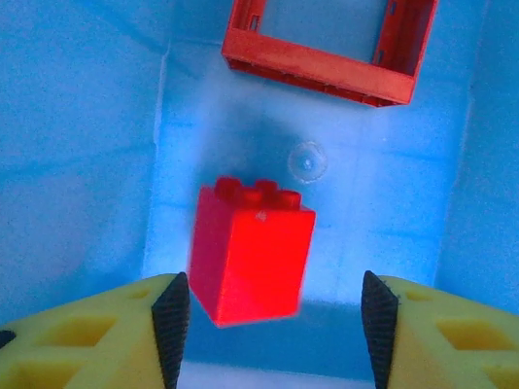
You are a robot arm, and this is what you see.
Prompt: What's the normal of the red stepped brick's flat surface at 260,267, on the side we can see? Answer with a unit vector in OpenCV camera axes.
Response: (0.32, 0.21, -0.92)

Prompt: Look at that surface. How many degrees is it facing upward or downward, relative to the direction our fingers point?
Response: Upward by 20°.

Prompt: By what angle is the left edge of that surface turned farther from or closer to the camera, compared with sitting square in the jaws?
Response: Closer to the camera by 21°.

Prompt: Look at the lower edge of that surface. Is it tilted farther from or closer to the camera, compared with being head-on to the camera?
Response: Farther from the camera.

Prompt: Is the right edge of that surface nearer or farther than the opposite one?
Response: Farther.

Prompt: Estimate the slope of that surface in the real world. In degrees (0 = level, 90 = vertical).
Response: 20°.

